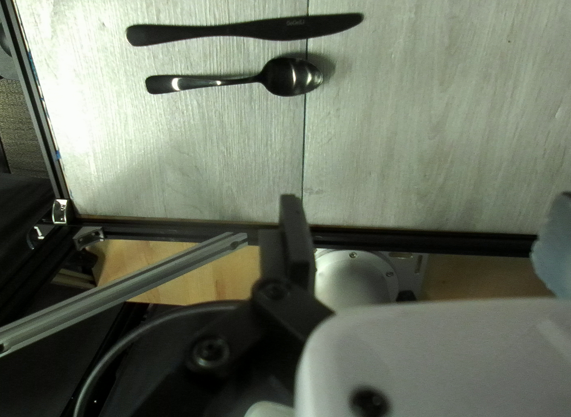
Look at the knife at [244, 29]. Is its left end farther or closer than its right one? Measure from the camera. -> Farther.
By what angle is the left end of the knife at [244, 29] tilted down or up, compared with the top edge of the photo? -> Down by 3°.
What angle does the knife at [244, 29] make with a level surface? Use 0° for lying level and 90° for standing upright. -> 0°.
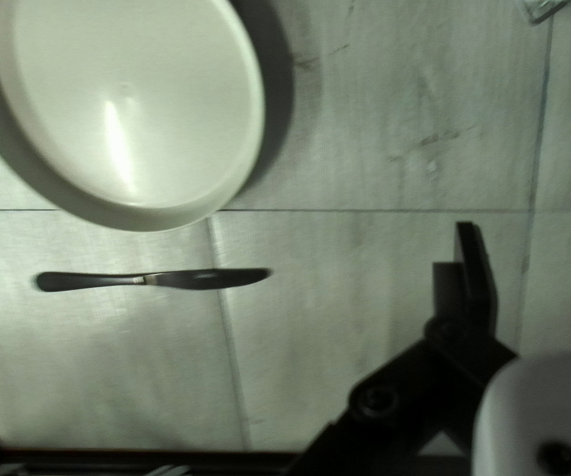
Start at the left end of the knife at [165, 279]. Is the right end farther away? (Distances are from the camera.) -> Nope.
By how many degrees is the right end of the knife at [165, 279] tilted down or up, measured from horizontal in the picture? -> Up by 1°.
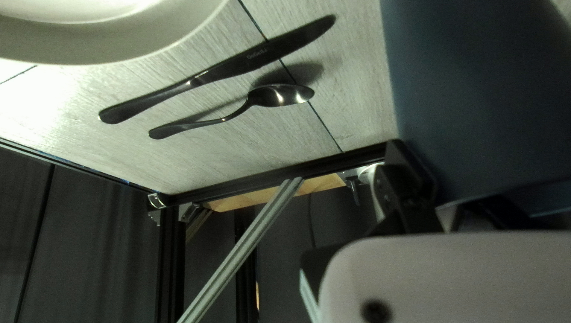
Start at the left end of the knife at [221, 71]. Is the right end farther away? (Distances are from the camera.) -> Nope.
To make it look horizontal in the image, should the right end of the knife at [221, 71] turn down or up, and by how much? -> Turn it down by 22°.
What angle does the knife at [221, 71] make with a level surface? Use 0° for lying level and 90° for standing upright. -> 0°.
